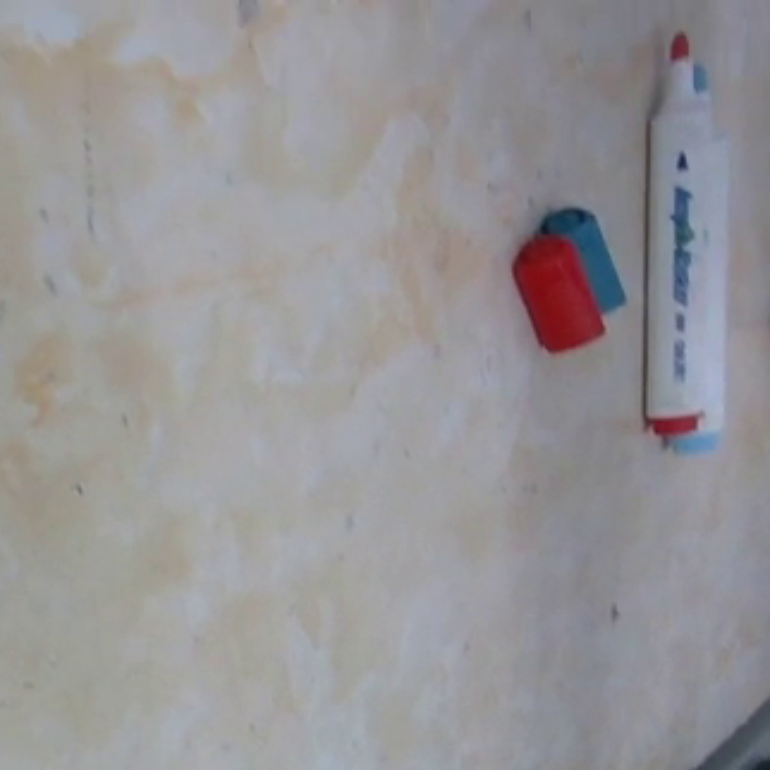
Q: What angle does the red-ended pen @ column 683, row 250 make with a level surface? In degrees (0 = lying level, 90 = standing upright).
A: 1 deg
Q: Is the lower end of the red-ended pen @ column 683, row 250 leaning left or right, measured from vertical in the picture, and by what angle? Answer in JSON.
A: {"direction": "none", "degrees": 0}
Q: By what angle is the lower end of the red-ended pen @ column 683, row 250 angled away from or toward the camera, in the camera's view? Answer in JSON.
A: {"direction": "away", "degrees": 8}
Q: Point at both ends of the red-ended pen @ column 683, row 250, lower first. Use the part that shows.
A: column 683, row 451 and column 686, row 32
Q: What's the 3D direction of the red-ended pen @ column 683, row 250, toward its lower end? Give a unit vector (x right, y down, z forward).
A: [0.11, 0.97, 0.20]
